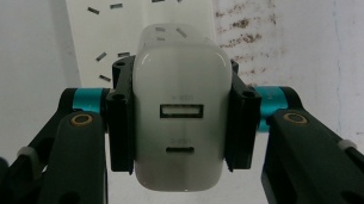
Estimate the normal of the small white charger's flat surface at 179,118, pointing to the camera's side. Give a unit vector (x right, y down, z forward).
(0.11, 0.40, -0.91)

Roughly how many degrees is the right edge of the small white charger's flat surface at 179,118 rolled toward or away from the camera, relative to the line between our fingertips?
Toward by 1°.

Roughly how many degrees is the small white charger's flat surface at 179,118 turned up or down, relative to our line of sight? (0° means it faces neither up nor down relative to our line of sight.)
Down by 27°.

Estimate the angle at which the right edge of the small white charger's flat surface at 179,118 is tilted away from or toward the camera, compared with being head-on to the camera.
Away by 6°.

